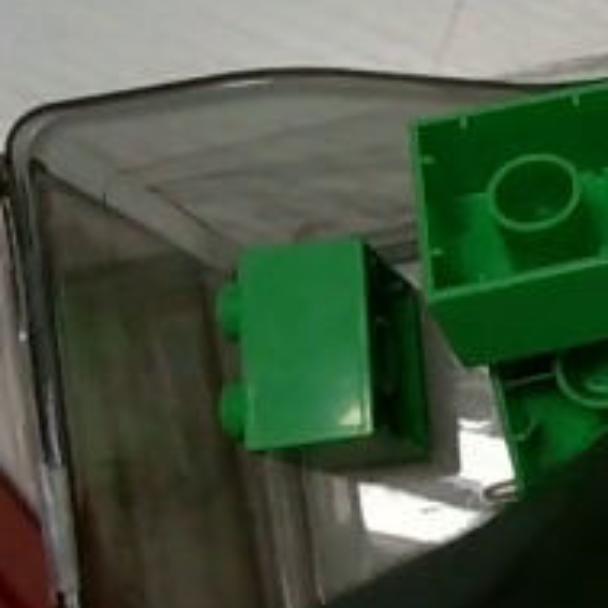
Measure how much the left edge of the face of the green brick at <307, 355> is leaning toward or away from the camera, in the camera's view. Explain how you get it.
Normal (right, down, forward): [-0.32, -0.22, -0.92]
Result: 19° away.
